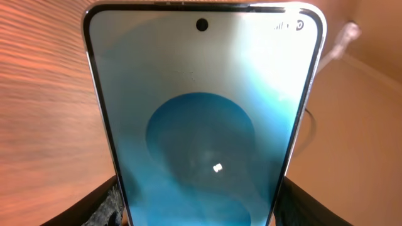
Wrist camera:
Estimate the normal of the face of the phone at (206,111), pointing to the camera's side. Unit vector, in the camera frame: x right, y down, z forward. x=-0.01, y=0.40, z=-0.92
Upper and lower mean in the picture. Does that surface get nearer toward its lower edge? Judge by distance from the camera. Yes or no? No.
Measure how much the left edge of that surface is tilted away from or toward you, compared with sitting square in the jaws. Away by 1°.
